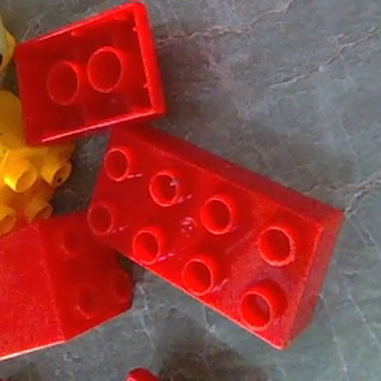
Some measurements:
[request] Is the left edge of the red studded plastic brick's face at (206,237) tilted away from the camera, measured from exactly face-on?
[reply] yep
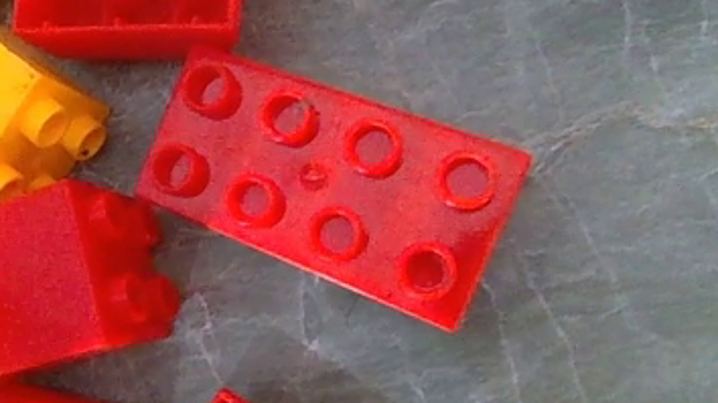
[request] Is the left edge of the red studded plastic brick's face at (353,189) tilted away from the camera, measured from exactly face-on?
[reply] yep
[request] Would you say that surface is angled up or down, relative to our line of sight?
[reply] up
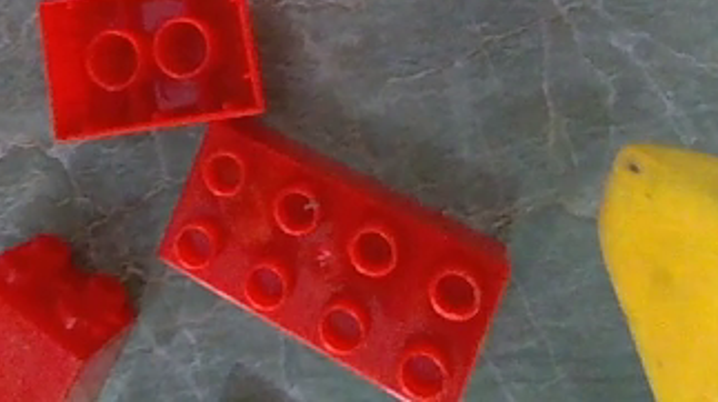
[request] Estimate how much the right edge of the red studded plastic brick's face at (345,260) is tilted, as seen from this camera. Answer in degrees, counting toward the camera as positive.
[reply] 6
